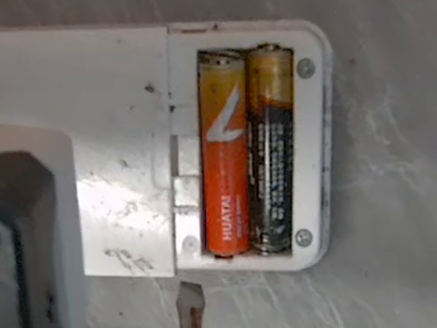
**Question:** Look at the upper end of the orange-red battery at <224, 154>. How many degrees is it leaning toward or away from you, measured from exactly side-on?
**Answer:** toward by 1°

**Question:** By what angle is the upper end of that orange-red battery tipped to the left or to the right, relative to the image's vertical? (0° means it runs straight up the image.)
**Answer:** left by 3°

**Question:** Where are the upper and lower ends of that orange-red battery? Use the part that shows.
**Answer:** <219, 50> and <230, 256>

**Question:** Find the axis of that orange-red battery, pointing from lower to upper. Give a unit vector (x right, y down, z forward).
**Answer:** [-0.06, -1.00, -0.03]

